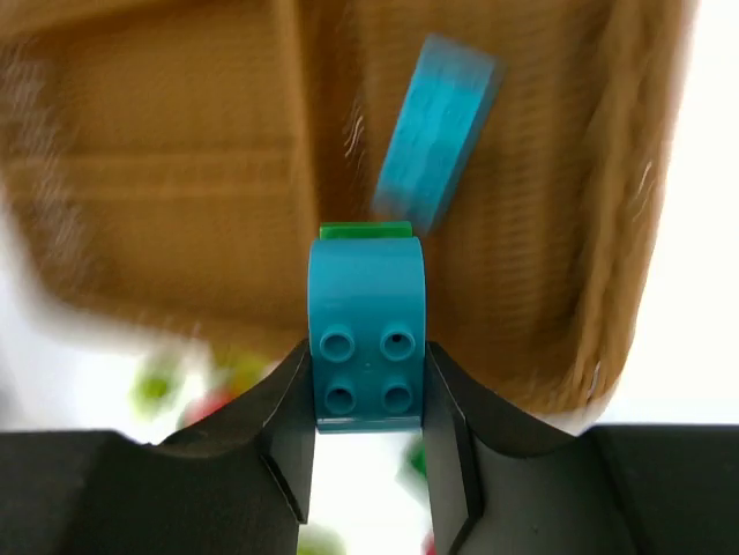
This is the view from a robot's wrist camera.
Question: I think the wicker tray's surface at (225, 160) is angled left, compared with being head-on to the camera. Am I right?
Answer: Yes.

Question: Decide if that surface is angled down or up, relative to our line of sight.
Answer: Down.

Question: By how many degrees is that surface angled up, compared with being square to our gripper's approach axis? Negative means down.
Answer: 29

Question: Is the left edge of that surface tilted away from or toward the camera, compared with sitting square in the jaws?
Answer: Away.

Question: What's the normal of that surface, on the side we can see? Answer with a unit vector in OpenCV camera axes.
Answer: (-0.50, 0.29, -0.82)

